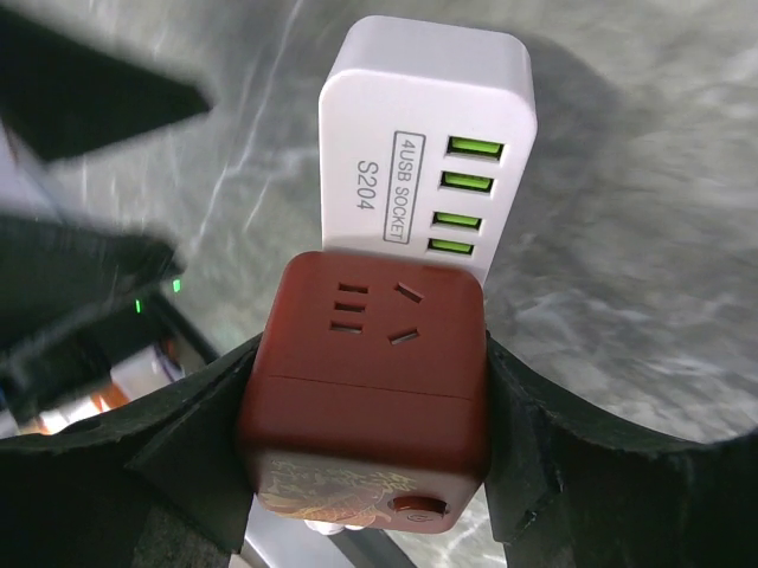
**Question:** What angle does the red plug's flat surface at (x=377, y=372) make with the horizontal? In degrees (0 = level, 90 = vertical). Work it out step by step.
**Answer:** Normal (right, down, forward): x=0.03, y=-0.61, z=-0.79
Up: x=-0.64, y=0.47, z=-0.61
Result: 80°

